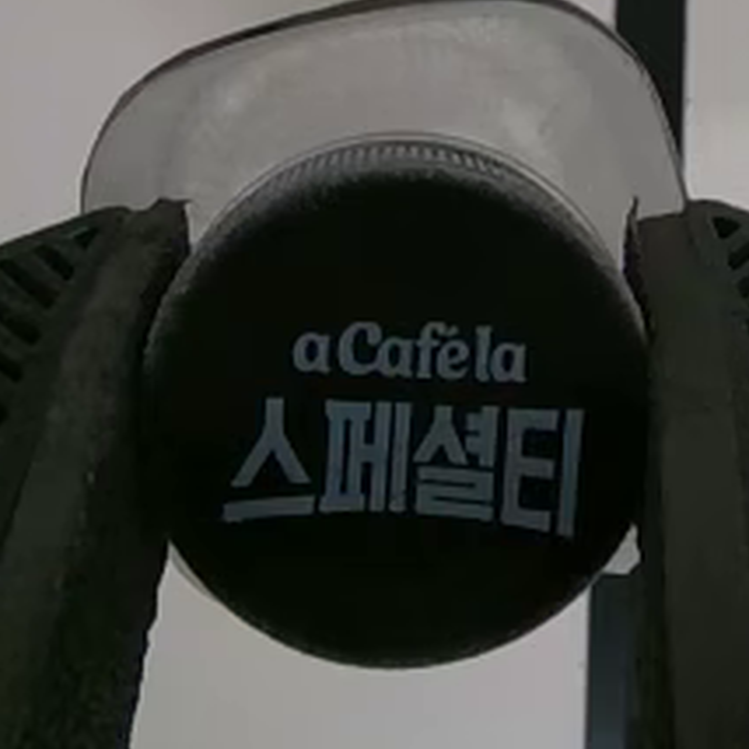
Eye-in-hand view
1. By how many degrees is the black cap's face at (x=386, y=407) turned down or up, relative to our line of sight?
18° down.
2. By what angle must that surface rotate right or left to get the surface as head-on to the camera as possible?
Turn it 5° right.
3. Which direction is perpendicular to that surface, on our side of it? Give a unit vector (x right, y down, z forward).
x=-0.10, y=0.29, z=-0.95
